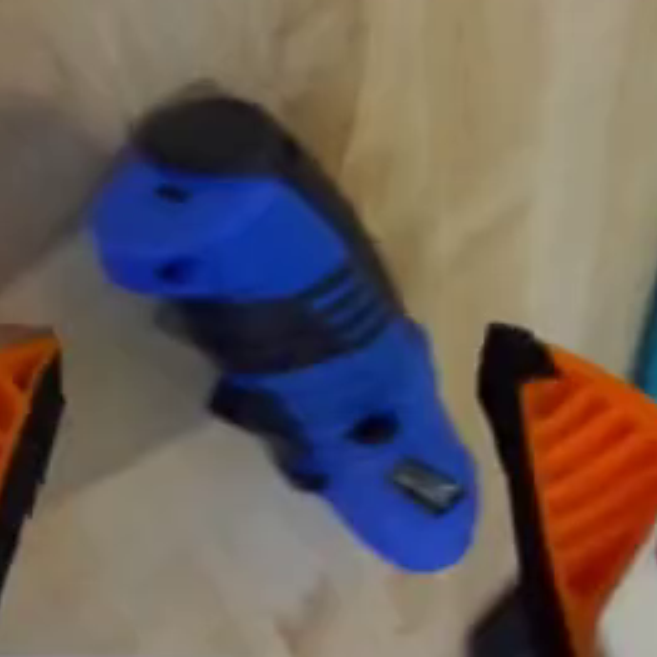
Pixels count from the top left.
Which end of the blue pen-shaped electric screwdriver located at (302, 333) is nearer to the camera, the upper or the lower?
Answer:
The upper end
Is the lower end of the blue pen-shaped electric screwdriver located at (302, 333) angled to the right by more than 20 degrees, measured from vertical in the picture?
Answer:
Yes
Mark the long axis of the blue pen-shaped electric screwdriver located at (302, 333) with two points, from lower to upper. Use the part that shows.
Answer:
(456, 561) and (153, 112)
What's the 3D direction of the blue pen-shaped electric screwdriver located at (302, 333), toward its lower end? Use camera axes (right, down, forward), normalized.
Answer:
(0.36, 0.57, 0.74)
